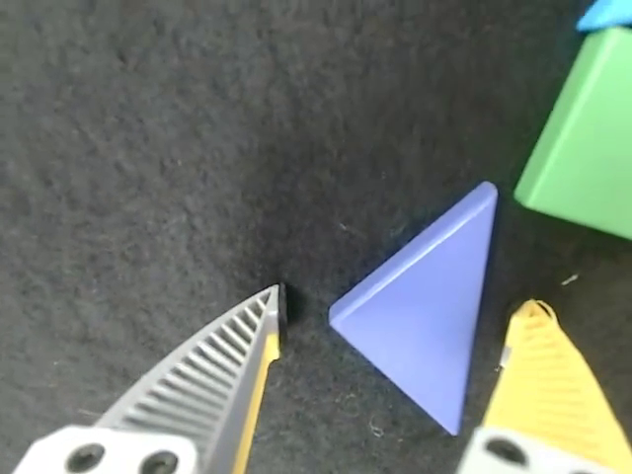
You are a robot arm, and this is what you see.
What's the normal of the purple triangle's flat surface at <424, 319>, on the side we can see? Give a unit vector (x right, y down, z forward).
(-0.02, 0.38, -0.92)
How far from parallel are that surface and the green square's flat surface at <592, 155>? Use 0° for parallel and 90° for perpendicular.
2°
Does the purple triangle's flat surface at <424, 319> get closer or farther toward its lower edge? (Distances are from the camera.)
farther
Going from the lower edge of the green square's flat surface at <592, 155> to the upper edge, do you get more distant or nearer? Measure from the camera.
nearer
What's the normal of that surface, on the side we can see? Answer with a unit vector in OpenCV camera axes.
(-0.05, 0.38, -0.92)
